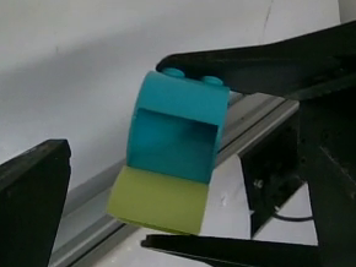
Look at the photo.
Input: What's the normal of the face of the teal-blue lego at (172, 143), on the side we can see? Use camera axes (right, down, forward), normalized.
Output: [-0.07, 0.17, -0.98]
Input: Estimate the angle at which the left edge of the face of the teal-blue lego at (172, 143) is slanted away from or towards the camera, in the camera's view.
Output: Away by 5°.
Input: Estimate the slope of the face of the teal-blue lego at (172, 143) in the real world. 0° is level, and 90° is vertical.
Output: 54°.
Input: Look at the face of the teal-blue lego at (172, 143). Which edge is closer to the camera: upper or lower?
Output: Upper.
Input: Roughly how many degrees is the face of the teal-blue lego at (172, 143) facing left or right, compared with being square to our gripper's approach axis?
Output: Left by 1°.
